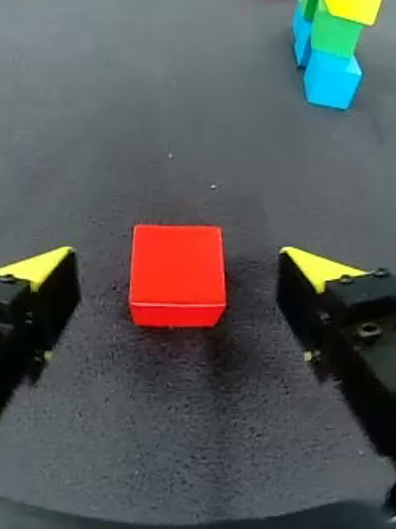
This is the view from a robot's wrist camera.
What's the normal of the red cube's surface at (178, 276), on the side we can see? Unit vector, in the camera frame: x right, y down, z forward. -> x=0.08, y=-0.38, z=-0.92
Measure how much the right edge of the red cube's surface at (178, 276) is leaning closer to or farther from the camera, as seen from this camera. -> 2 degrees farther
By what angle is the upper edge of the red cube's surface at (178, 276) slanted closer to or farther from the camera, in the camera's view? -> 20 degrees farther
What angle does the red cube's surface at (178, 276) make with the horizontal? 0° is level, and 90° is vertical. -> 1 degree
